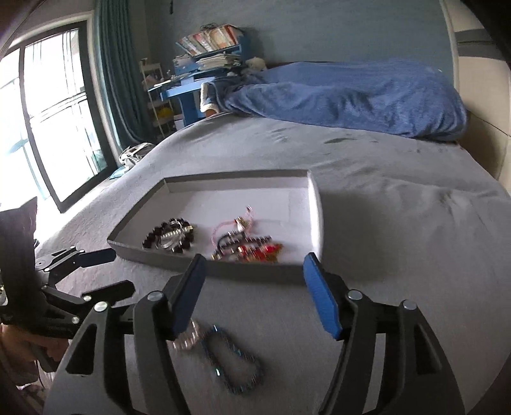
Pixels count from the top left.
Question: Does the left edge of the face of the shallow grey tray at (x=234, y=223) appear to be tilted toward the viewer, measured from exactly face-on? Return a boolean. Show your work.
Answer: Normal (right, down, forward): (-0.13, -0.80, -0.58)
Result: False

